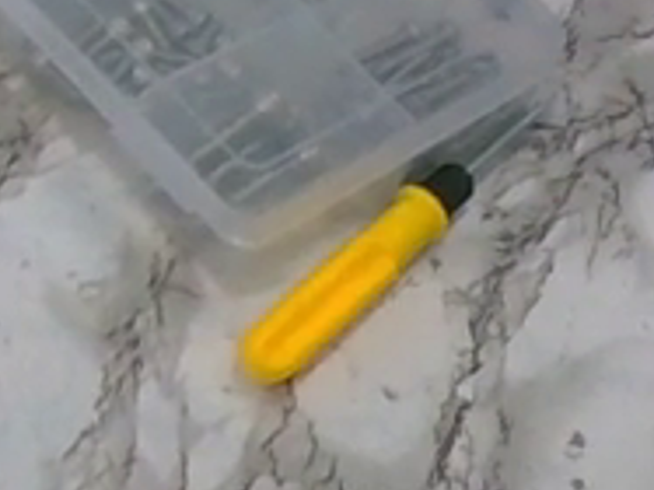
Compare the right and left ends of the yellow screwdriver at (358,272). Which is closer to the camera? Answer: the left end
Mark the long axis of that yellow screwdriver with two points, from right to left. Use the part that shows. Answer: (466,168) and (251,377)
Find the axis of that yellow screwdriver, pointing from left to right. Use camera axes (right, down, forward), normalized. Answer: (0.62, -0.59, 0.52)
